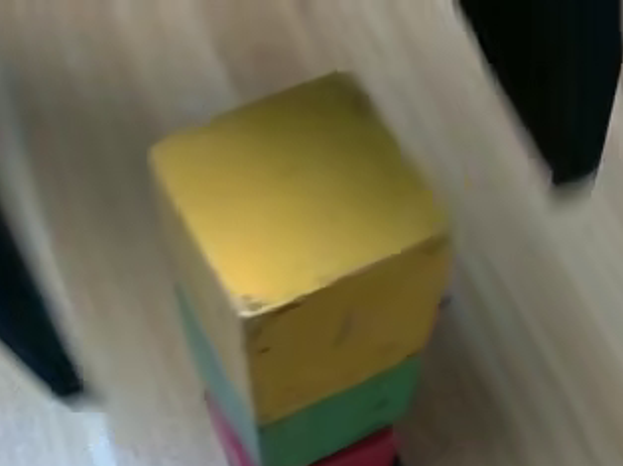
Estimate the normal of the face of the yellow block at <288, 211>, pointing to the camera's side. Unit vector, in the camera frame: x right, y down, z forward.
(-0.04, -0.65, -0.76)
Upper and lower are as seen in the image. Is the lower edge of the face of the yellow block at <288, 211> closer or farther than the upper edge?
closer
